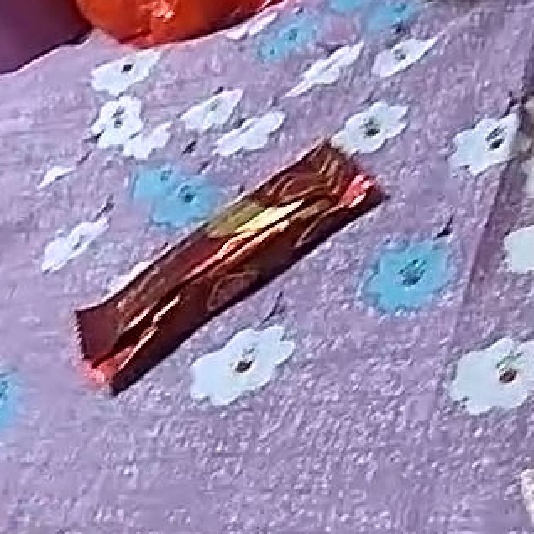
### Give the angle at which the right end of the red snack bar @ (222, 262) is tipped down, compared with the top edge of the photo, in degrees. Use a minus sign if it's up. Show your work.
Ends: right (362, 162); left (83, 365)
Result: -36

